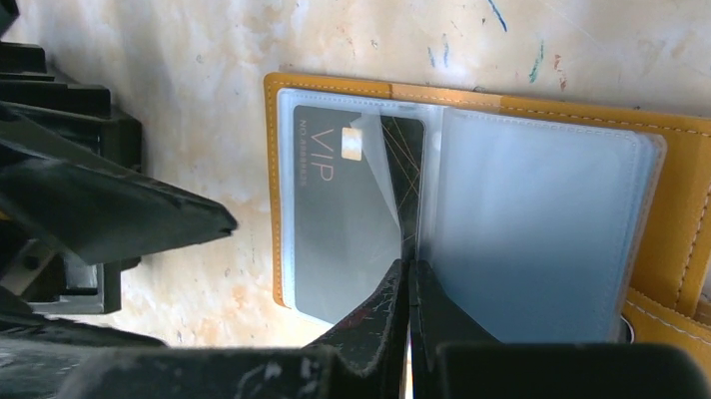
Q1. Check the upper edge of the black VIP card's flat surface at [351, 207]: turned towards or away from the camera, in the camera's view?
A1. Towards

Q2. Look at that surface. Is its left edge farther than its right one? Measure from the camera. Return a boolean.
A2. True

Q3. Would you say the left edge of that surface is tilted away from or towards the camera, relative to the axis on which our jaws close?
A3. Away

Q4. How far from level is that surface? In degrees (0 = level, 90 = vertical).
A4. 4 degrees

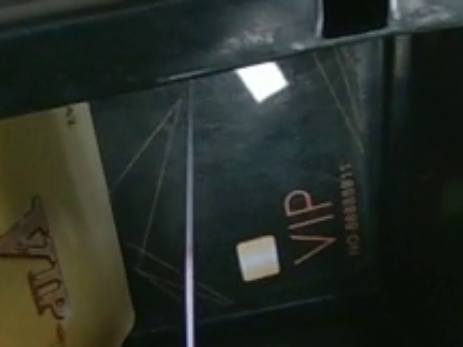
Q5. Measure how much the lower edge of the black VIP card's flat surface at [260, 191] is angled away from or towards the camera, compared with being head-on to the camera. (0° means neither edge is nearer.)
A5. Away by 32 degrees

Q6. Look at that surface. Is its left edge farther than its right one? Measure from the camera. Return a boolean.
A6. False

